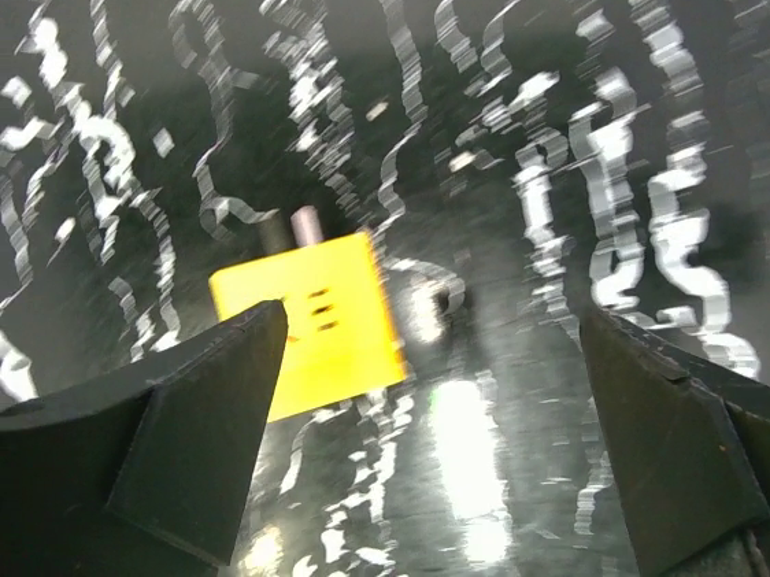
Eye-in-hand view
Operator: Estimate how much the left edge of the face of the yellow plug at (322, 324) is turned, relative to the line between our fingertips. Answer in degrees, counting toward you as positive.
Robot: 8
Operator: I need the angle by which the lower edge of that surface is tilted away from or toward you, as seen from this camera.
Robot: Away from me by 4 degrees
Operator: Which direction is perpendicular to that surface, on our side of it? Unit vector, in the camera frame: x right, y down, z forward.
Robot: [0.04, 0.00, -1.00]
